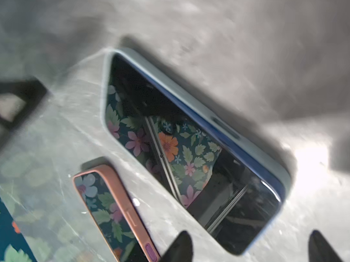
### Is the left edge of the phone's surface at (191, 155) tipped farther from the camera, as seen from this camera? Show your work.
Normal (right, down, forward): (-0.69, 0.37, -0.63)
Result: yes

